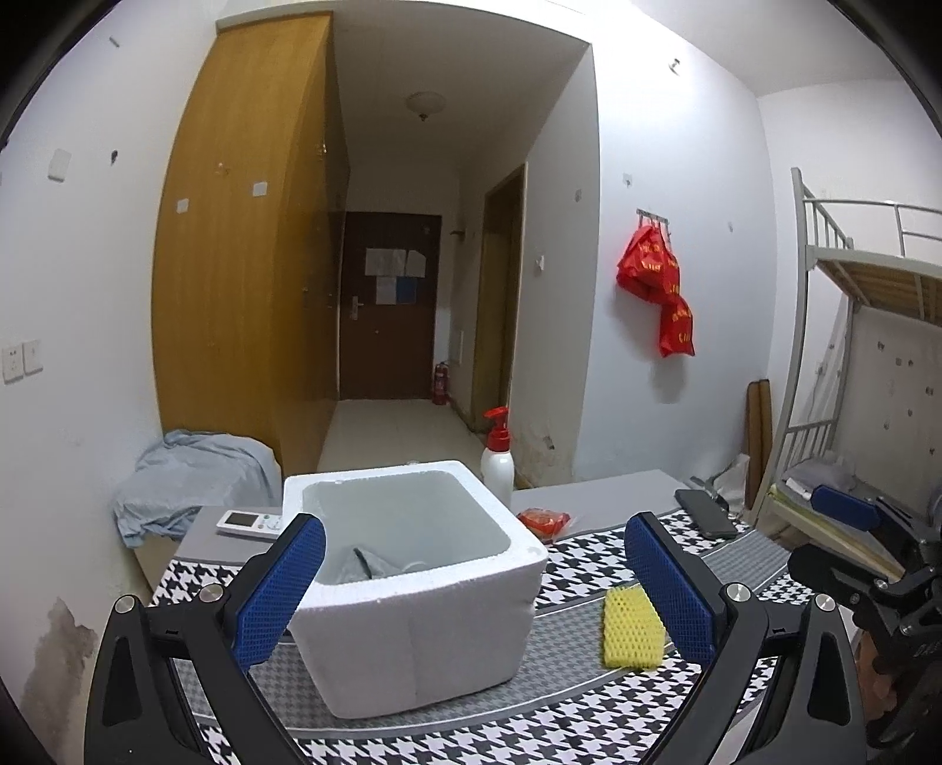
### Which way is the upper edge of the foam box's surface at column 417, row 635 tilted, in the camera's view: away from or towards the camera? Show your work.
Normal (right, down, forward): x=0.41, y=0.21, z=-0.89
Result: towards

